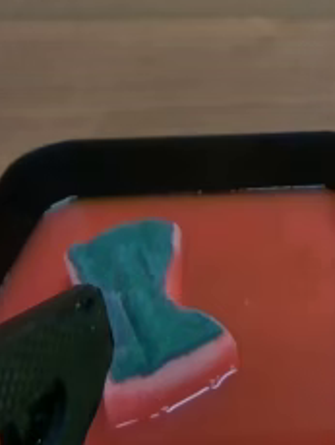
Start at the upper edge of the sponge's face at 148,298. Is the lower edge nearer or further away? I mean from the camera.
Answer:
nearer
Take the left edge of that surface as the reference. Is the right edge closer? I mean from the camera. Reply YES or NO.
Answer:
YES
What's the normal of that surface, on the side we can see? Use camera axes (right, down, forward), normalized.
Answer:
(-0.16, -0.73, -0.67)
